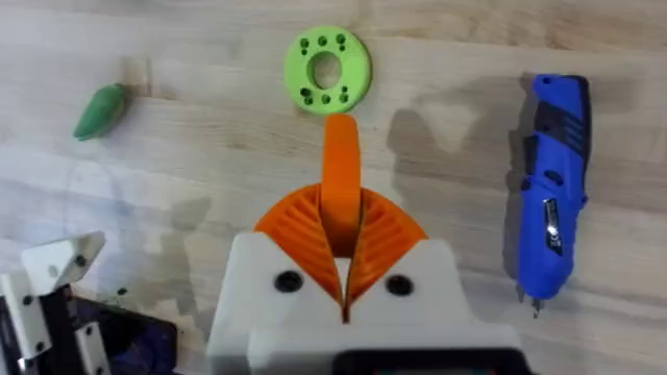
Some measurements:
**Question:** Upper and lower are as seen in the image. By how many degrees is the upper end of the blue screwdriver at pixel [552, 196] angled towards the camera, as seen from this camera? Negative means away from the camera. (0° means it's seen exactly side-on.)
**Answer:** 6

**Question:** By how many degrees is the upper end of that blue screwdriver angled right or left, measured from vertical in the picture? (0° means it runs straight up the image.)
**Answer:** Right by 7°.

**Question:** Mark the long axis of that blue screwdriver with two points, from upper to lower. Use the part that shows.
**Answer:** [568, 73] and [536, 317]

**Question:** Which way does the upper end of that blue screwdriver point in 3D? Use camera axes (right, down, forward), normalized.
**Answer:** x=0.06, y=-0.99, z=-0.13

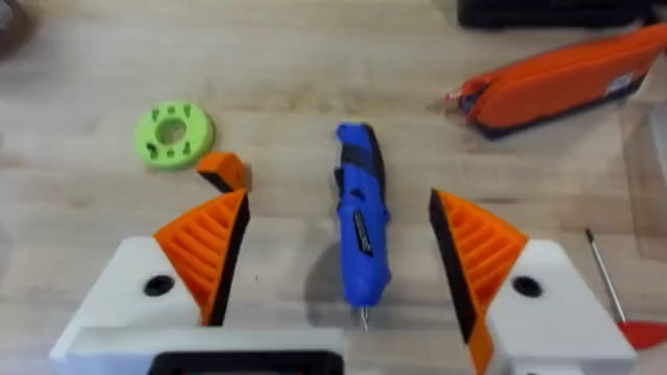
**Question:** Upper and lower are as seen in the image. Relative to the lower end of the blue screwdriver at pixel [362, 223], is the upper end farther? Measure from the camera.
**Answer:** Yes.

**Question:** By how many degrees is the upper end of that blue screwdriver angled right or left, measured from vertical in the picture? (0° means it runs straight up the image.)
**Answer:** Left by 1°.

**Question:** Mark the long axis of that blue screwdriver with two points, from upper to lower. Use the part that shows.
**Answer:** [361, 122] and [364, 329]

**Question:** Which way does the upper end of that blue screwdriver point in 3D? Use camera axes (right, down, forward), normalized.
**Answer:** x=0.01, y=-0.95, z=0.32

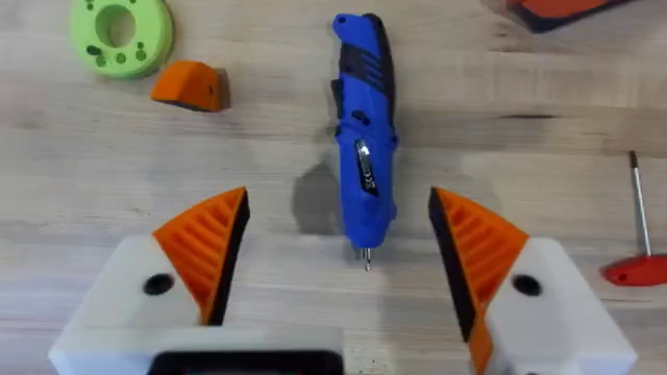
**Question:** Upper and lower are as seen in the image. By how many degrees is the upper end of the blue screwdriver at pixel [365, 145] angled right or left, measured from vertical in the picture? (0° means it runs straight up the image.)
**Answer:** Left by 1°.

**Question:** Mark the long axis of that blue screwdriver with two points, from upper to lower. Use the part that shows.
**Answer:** [362, 12] and [367, 270]

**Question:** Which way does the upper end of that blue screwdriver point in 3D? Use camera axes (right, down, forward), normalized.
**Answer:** x=-0.02, y=-1.00, z=-0.07

